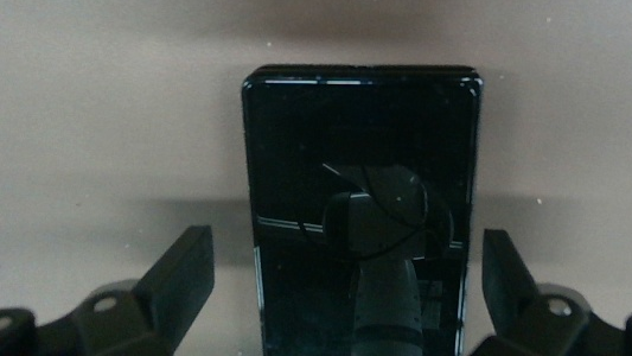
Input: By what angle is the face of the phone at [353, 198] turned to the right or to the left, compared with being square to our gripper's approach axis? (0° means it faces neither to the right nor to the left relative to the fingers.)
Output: 1 degree left
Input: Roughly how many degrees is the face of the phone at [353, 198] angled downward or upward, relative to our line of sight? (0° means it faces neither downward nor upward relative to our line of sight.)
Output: 30 degrees down
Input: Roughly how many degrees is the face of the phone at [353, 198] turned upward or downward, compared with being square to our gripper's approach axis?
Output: 8 degrees down
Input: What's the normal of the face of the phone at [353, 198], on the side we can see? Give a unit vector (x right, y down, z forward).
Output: x=-0.14, y=0.46, z=-0.87
